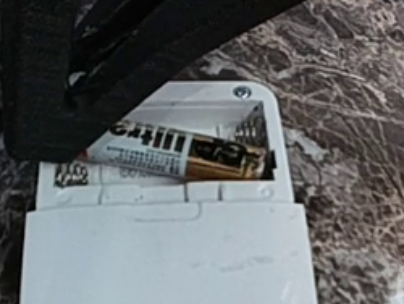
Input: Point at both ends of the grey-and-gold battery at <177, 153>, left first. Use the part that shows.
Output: <83, 141> and <271, 168>
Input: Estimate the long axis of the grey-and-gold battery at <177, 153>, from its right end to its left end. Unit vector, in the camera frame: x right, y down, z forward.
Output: (-0.98, -0.15, 0.13)
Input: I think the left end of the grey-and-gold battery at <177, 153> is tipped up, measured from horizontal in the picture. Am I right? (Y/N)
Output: Y
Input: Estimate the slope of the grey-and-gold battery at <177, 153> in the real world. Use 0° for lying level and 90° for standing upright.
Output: 6°.
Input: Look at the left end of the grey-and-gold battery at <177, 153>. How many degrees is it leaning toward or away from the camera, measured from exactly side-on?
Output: Away by 10°.
